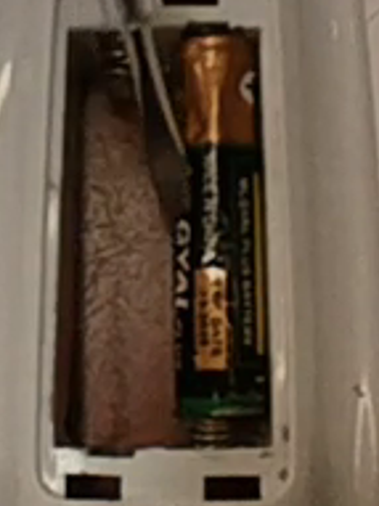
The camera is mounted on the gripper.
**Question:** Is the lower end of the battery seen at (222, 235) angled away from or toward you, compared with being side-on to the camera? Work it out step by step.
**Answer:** Ends: lower (216, 446); upper (225, 25)
Axis, upper to lower (right, down, forward): x=-0.03, y=0.99, z=-0.15
Result: Toward.

